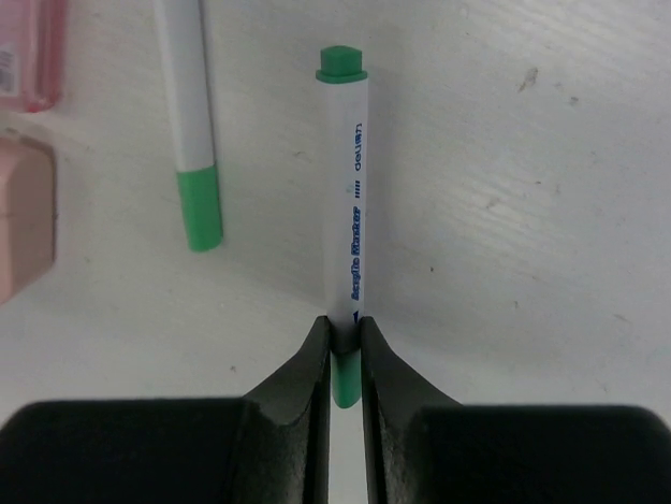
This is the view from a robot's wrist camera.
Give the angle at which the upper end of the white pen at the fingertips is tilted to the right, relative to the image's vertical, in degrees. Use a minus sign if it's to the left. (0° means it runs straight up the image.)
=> 0
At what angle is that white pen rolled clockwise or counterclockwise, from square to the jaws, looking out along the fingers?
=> 0 degrees
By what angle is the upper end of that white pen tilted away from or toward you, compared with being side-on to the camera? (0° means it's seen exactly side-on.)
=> toward by 34 degrees
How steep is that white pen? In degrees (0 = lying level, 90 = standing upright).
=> 2 degrees
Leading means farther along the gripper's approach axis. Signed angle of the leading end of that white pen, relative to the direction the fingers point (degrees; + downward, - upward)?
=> -72
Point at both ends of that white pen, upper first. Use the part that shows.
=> column 344, row 46 and column 345, row 407
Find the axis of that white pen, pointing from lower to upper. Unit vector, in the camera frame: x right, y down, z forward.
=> x=-0.02, y=-0.86, z=-0.51
